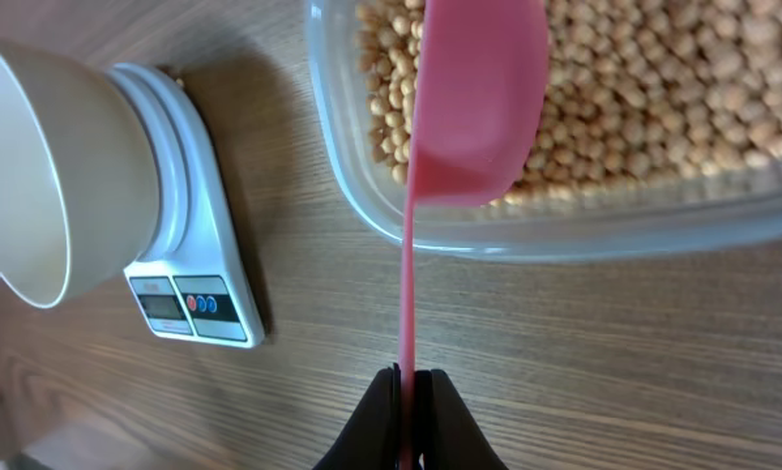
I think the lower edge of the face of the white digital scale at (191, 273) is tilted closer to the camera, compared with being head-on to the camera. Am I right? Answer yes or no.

No

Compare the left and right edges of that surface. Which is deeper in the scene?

The left edge

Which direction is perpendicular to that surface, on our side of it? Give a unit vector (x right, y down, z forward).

[-0.52, 0.35, -0.78]

